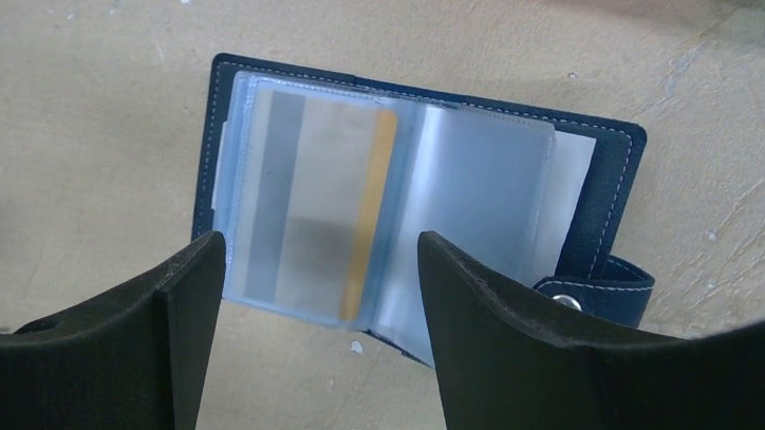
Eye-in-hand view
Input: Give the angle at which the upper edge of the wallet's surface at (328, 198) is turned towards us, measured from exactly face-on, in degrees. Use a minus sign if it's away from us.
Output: 11
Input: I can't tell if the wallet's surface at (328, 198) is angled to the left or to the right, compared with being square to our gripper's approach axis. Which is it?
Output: left
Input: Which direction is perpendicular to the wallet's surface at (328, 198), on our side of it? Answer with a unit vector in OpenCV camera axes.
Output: [-0.05, 0.22, -0.97]
